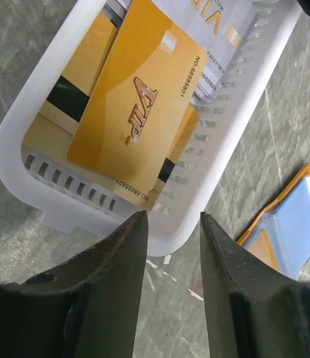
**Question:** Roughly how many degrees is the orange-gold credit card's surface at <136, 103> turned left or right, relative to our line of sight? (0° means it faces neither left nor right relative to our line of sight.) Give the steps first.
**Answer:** Normal (right, down, forward): [0.55, 0.22, -0.80]
Result: Right by 30°

